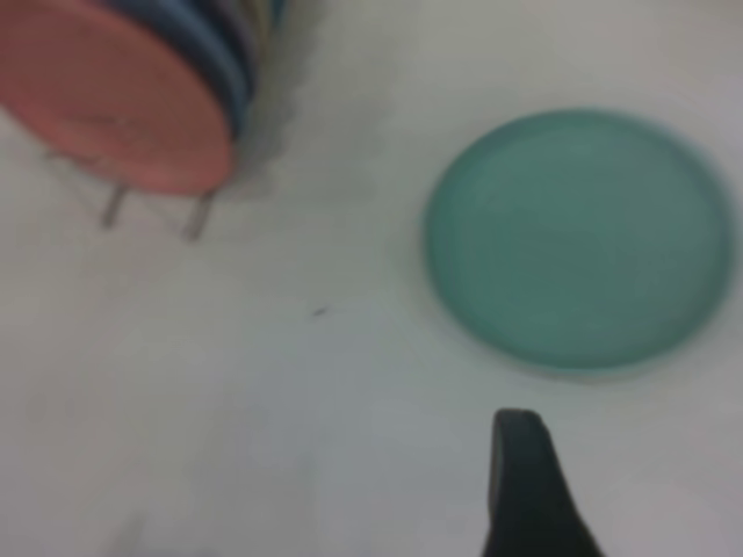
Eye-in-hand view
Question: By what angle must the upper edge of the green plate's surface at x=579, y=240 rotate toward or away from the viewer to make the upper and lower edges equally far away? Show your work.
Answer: Normal (right, down, forward): (-0.25, -0.44, -0.86)
Result: Turn it toward the viewer by 29°

